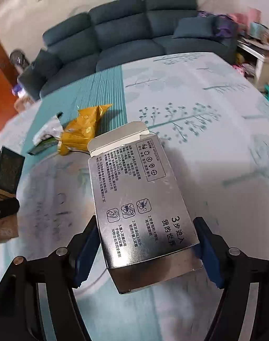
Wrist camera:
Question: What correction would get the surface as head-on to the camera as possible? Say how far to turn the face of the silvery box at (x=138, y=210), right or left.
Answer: turn it right by 9°

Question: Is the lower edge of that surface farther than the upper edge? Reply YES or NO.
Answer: NO

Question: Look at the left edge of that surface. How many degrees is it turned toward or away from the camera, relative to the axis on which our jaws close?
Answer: away from the camera by 6°

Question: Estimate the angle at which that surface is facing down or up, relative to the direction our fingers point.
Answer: up by 45°

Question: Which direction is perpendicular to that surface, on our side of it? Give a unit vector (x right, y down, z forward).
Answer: [-0.16, -0.55, -0.82]

